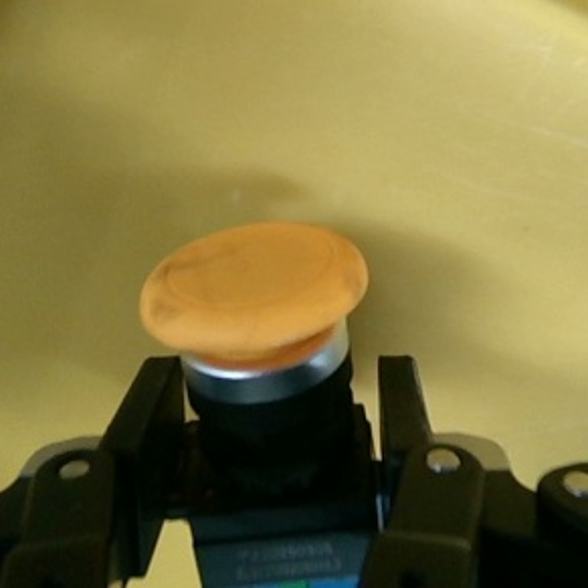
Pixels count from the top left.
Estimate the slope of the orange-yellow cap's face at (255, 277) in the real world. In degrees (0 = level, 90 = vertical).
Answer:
83 degrees
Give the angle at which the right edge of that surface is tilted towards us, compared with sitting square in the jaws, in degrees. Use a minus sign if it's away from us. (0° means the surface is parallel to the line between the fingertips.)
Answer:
4
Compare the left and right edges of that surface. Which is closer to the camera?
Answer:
right
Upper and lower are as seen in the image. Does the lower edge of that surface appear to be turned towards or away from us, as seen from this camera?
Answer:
towards
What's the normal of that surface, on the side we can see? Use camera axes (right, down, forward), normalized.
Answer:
[-0.10, -0.82, -0.56]
